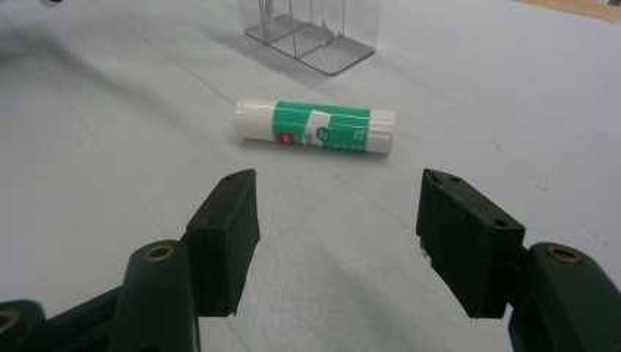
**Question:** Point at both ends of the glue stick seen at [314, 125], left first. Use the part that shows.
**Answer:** [235, 117] and [393, 134]

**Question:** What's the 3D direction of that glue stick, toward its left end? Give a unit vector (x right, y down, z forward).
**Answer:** [-0.98, -0.13, 0.17]

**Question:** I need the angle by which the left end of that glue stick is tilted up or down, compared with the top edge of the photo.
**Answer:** 6° up.

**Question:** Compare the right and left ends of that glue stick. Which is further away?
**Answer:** The left end.

